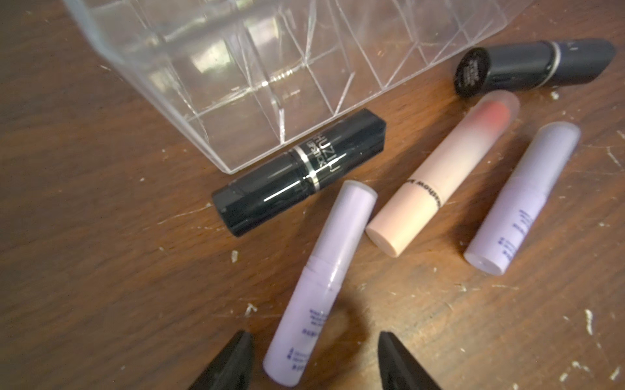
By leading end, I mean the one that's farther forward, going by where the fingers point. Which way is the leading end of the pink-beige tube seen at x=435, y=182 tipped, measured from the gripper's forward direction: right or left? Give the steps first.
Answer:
Ends: upper x=510, y=92; lower x=379, y=248
Axis, lower to upper (right, down, forward): (0.70, -0.68, 0.22)
Fingers: (0.00, -0.39, 0.92)
Result: right
